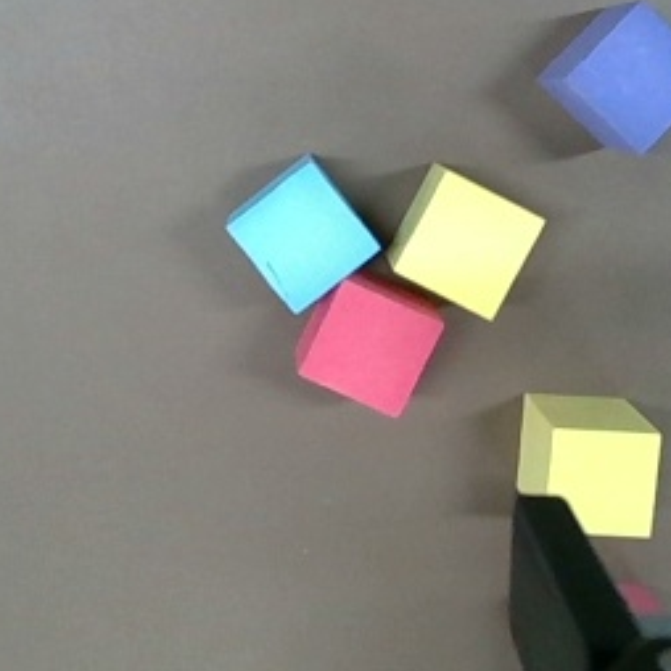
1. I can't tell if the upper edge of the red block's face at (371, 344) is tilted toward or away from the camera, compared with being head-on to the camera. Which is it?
toward the camera
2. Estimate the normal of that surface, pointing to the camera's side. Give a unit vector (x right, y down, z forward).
[0.05, 0.25, -0.97]
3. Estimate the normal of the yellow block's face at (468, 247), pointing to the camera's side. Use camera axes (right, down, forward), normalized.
[0.06, 0.23, -0.97]
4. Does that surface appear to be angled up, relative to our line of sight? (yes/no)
no
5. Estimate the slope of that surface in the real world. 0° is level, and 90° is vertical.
1 deg
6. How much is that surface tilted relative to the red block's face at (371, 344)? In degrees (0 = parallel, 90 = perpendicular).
1 deg
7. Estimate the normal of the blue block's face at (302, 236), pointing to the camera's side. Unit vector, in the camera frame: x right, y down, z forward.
[0.06, 0.24, -0.97]
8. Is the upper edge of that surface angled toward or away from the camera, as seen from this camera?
toward the camera
